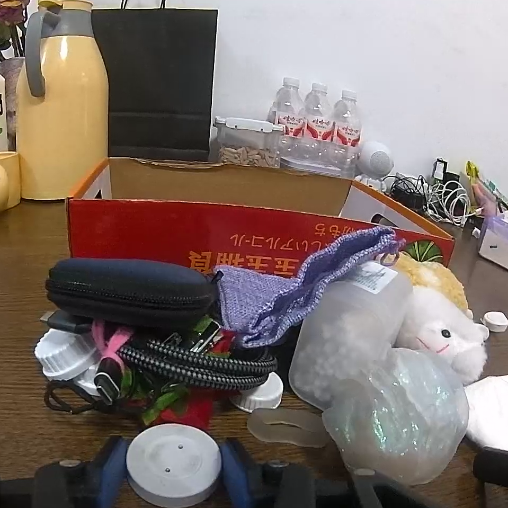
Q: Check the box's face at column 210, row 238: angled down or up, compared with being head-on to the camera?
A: down
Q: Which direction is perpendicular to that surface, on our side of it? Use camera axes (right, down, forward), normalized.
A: (0.22, 0.41, -0.89)
